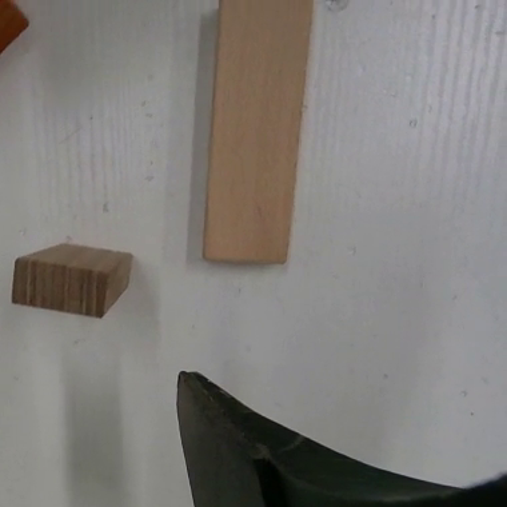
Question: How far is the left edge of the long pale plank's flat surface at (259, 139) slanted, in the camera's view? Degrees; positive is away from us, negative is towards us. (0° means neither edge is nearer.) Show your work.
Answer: Normal (right, down, forward): (0.11, 0.10, -0.99)
Result: -7

